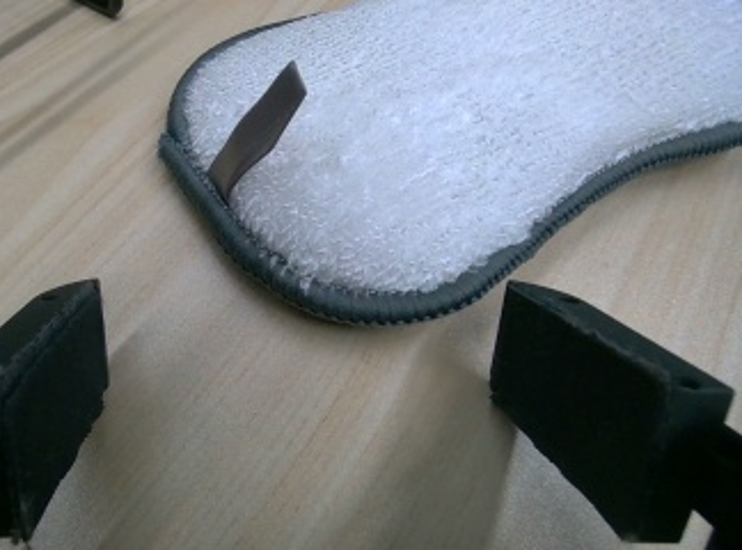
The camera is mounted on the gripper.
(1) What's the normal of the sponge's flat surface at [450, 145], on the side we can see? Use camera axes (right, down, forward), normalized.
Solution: (0.16, -0.47, -0.87)
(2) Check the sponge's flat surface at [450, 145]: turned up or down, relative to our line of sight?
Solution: Up.
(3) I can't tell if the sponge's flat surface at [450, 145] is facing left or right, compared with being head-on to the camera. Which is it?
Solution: Right.
